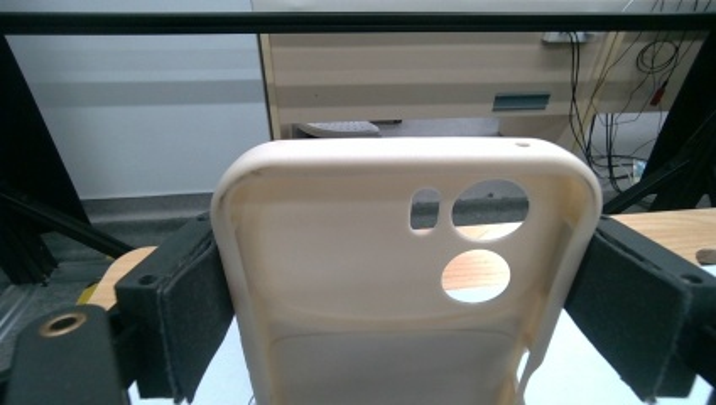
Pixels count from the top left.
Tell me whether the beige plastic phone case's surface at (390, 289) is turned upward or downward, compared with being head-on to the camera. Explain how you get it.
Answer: Normal (right, down, forward): x=0.06, y=0.49, z=-0.87
Result: downward
